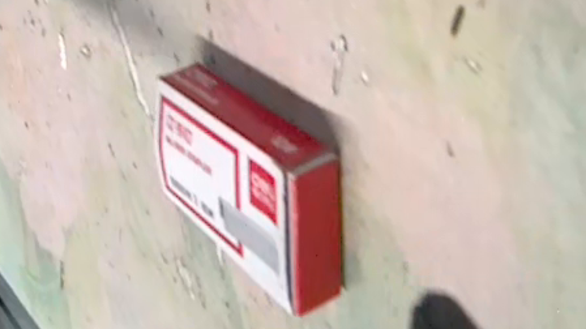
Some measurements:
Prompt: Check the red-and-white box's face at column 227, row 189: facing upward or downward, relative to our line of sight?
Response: downward

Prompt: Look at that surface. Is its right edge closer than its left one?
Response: yep

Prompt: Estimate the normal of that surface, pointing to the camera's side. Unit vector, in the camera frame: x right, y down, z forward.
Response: (-0.78, 0.30, -0.55)

